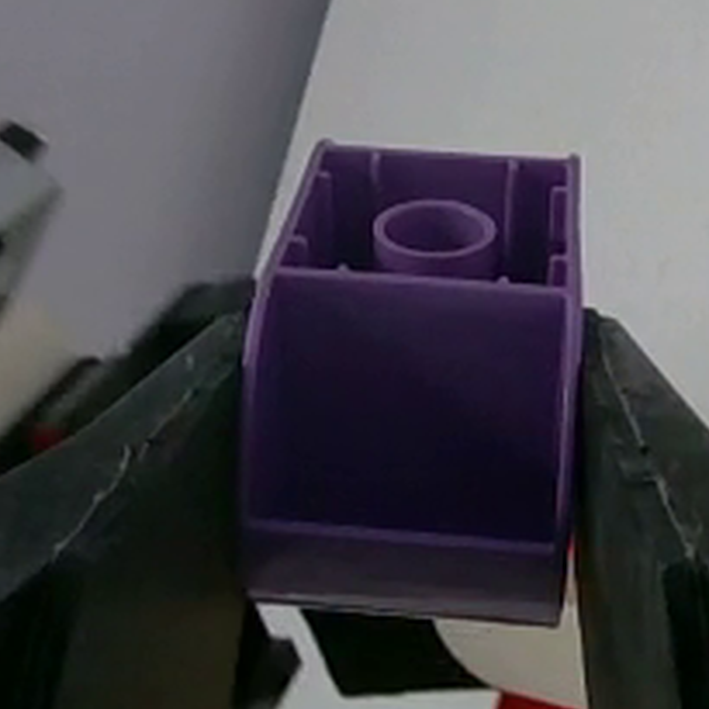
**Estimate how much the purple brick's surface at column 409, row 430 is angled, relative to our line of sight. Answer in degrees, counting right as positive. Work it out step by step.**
Normal (right, down, forward): x=-0.13, y=-0.08, z=-0.99
Result: -5

